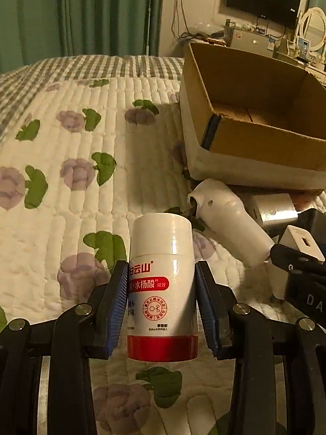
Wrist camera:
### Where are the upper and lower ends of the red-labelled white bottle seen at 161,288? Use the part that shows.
158,213 and 164,362

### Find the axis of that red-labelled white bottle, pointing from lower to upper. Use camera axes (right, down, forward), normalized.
[-0.04, -0.92, 0.40]

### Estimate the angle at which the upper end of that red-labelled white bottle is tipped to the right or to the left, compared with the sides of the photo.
Left by 2°.

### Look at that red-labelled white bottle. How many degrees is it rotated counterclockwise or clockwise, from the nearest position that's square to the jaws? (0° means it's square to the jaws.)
CCW by 3°.

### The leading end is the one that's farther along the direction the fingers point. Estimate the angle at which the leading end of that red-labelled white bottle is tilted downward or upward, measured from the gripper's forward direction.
Up by 49°.

